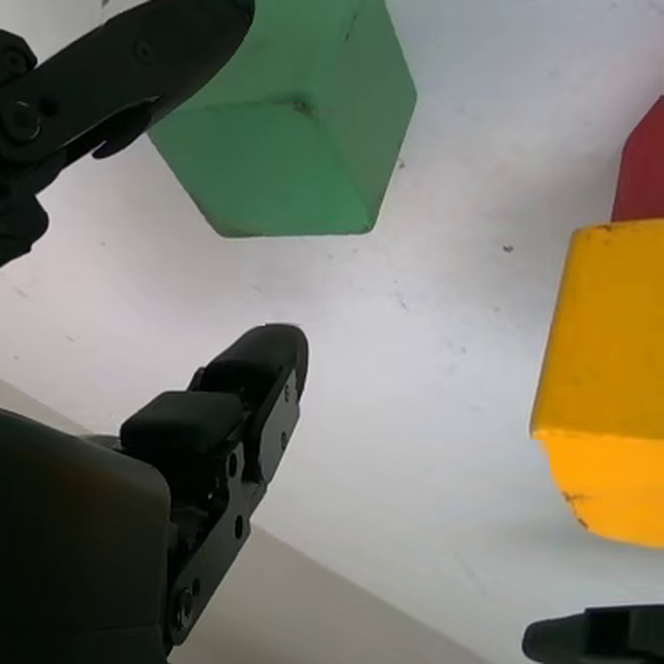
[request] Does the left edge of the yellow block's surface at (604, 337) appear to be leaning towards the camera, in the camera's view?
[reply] No.
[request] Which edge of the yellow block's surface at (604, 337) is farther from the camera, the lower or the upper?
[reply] Upper.
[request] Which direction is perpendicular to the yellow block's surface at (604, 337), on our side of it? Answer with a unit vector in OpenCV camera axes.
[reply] [-0.36, -0.55, -0.75]
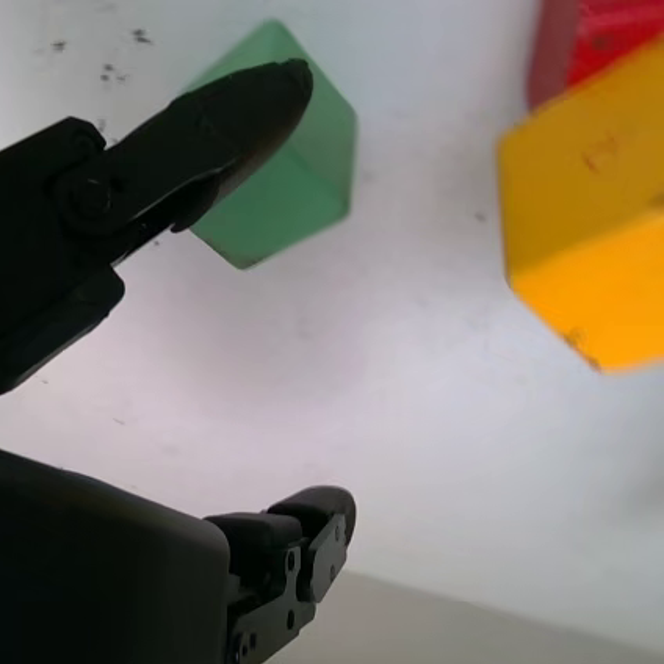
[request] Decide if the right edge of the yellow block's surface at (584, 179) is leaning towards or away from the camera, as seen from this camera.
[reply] Towards.
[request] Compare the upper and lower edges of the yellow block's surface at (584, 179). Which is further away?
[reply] Upper.
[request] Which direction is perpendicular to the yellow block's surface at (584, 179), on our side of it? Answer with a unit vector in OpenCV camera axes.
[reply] [-0.67, -0.45, -0.59]
